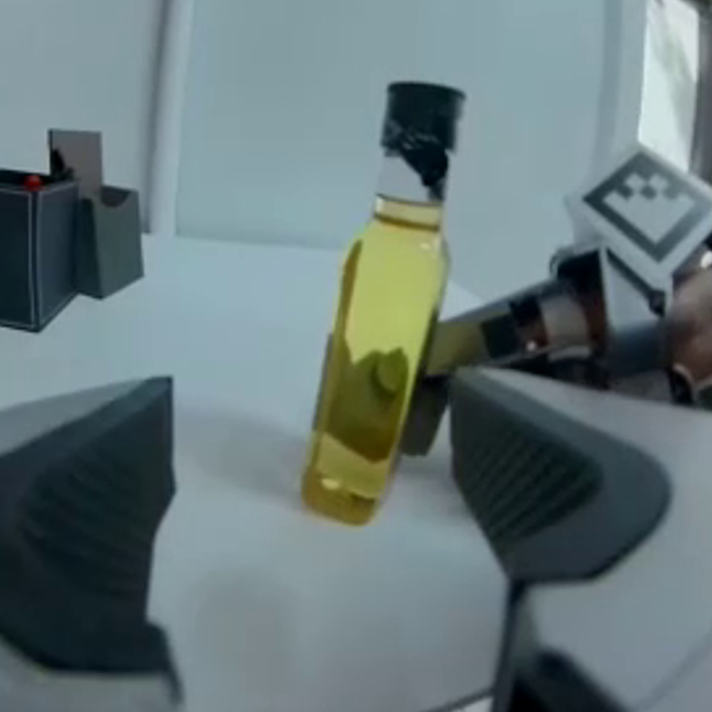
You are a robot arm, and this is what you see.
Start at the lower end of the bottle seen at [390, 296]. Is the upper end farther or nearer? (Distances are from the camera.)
nearer

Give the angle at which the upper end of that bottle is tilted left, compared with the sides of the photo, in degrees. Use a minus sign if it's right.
-12

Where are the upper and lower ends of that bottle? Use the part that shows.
[427, 84] and [334, 519]

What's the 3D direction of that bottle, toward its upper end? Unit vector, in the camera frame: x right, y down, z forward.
x=0.21, y=-0.91, z=-0.35

